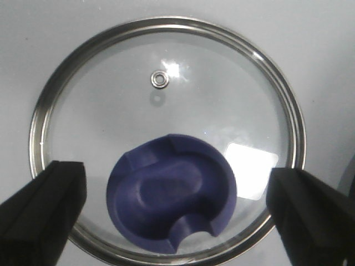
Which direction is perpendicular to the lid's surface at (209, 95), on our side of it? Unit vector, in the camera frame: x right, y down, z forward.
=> [0.06, 0.27, -0.96]
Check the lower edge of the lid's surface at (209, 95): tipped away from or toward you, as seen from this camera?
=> away
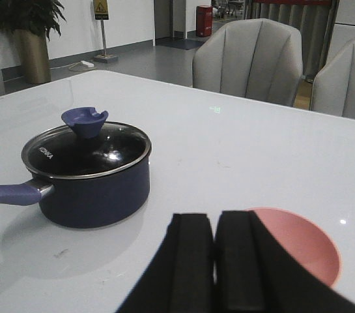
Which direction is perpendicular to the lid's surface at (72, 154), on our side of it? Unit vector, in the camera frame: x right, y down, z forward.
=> [-0.05, -0.80, -0.60]
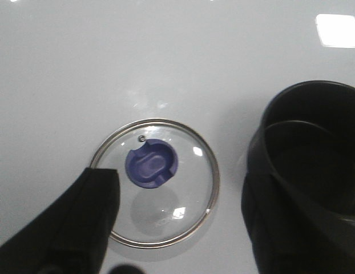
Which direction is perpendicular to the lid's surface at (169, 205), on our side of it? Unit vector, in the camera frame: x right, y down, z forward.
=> [0.03, -0.45, -0.89]
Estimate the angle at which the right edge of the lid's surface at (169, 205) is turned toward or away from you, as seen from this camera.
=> 0°
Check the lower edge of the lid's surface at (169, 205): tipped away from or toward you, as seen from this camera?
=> toward
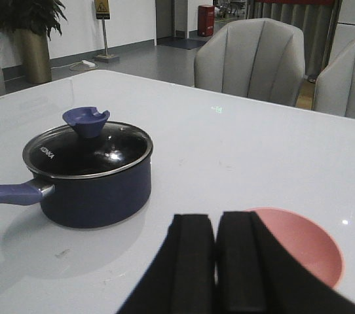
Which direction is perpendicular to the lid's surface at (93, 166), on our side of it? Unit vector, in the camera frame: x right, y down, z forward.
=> [-0.01, -0.88, -0.48]
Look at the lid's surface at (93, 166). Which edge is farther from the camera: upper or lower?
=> upper
